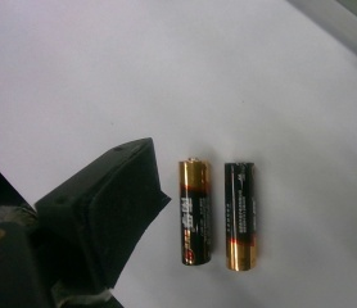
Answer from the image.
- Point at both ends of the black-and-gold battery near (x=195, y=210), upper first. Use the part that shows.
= (x=196, y=158) and (x=194, y=265)
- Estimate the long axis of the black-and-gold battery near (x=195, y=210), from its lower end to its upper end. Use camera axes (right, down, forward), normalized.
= [0.02, -1.00, 0.04]
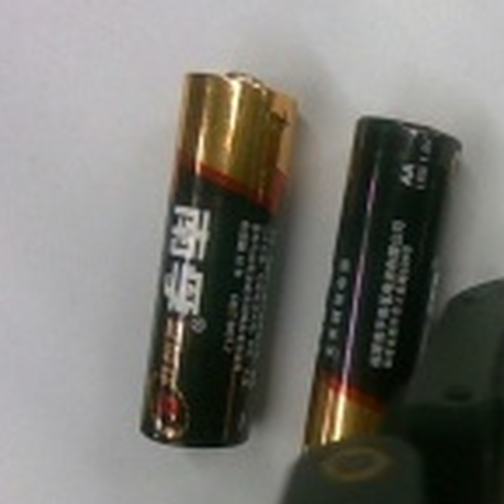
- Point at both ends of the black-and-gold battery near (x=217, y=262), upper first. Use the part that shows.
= (x=250, y=77) and (x=185, y=444)
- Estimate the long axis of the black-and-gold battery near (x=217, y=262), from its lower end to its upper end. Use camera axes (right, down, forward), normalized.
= [0.19, -0.98, -0.04]
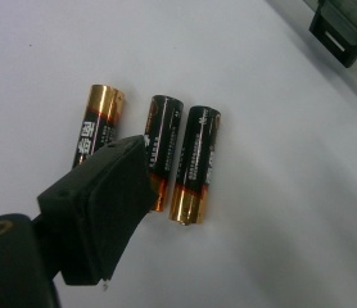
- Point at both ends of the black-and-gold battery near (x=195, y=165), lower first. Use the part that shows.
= (x=184, y=225) and (x=205, y=106)
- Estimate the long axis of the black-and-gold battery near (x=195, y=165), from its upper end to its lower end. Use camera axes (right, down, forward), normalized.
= [-0.18, 0.98, -0.10]
